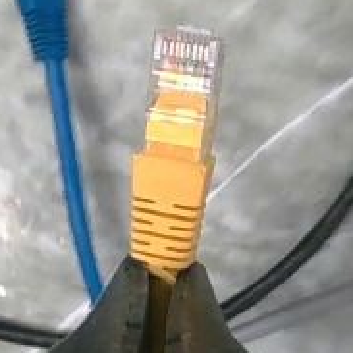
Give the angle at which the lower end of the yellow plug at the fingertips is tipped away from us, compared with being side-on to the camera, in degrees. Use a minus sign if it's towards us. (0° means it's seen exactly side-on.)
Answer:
3
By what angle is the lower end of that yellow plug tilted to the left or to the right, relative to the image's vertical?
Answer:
Left by 8°
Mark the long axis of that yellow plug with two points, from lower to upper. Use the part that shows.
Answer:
(158, 279) and (195, 29)
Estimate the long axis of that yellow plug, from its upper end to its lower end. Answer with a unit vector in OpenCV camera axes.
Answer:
x=-0.15, y=0.99, z=0.08
